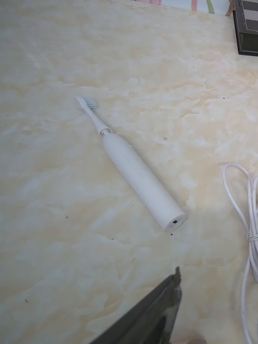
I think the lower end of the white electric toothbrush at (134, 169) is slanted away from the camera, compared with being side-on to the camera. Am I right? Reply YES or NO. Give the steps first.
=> Ends: lower (178, 226); upper (77, 96)
Axis, upper to lower (right, down, forward): x=0.41, y=0.64, z=-0.65
Result: NO
